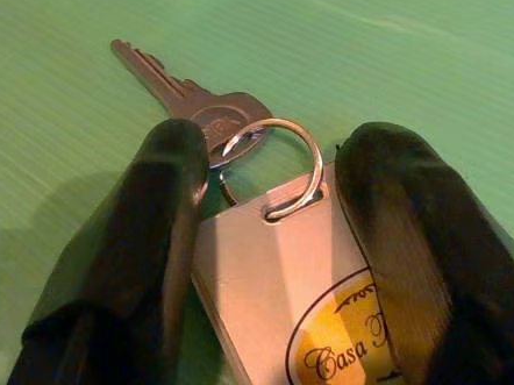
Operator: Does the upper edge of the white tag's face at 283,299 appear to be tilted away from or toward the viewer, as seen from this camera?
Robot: Away from the viewer
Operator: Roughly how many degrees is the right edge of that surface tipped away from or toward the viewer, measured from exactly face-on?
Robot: Away from the viewer by 4 degrees
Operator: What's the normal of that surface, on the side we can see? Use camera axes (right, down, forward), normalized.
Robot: (0.03, -0.39, -0.92)
